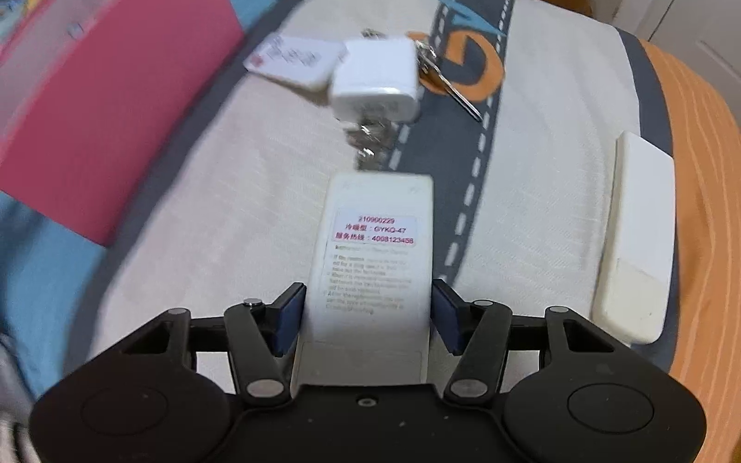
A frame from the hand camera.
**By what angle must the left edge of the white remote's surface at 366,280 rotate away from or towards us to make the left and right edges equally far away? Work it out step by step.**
Normal (right, down, forward): [-0.04, -0.49, -0.87]
Result: Turn it towards us by 3 degrees

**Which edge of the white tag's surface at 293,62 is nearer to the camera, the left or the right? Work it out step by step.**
Normal (right, down, forward): [-0.32, -0.31, -0.89]
Result: Right

